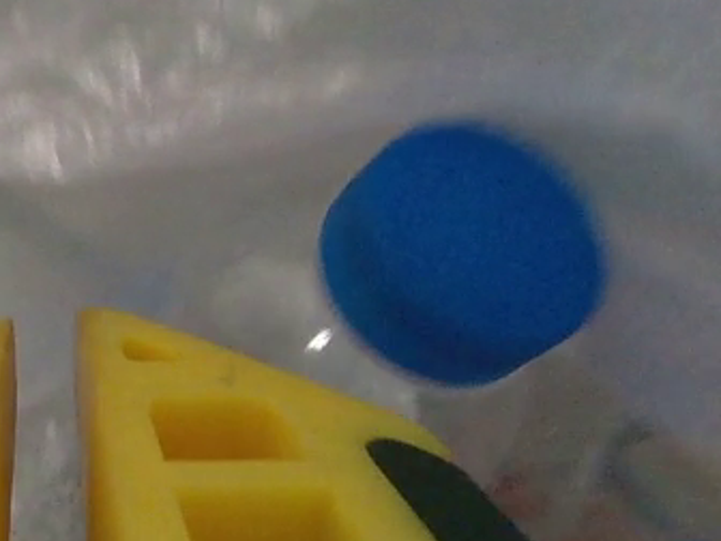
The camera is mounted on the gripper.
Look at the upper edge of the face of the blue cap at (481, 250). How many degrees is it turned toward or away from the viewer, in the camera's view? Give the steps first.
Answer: Normal (right, down, forward): (0.02, -0.03, -1.00)
Result: away by 3 degrees
